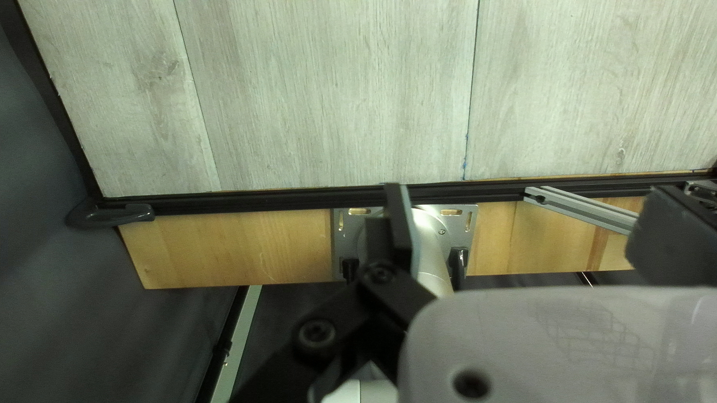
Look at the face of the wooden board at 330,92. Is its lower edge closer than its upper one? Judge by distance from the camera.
no
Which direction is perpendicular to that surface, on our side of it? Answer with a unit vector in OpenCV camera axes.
x=-0.01, y=0.50, z=-0.87
